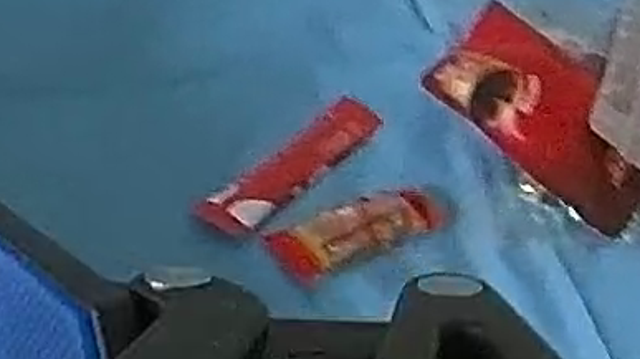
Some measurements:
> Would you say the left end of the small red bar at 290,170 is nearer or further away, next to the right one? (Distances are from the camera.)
nearer
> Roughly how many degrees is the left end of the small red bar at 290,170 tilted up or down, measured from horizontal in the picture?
down by 37 degrees
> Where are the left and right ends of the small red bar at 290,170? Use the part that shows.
206,233 and 373,106
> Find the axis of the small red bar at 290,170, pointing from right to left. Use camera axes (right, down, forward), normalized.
x=-0.62, y=0.46, z=-0.63
